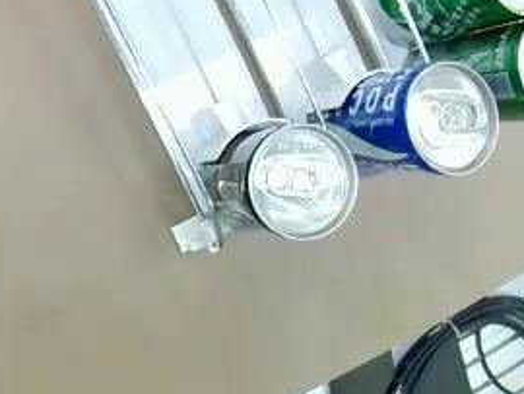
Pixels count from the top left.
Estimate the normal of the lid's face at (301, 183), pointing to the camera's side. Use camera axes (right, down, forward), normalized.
(0.29, 0.04, -0.96)
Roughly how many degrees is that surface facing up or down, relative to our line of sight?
down by 2°
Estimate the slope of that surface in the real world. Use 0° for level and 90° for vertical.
1°
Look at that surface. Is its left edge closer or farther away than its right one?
closer
